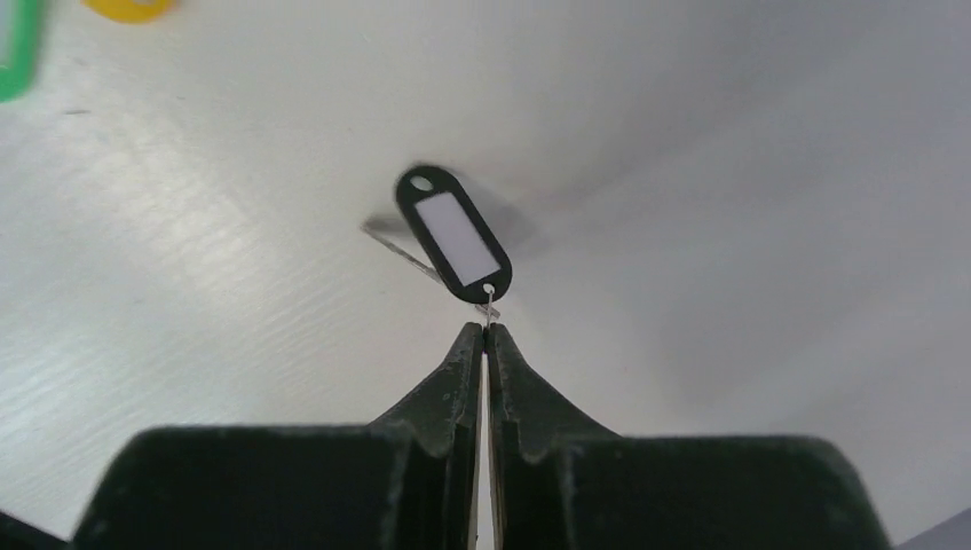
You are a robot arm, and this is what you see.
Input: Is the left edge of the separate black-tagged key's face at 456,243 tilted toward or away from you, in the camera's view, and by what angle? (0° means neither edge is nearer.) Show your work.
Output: Normal (right, down, forward): x=0.15, y=-0.03, z=-0.99
Result: 5 degrees toward me
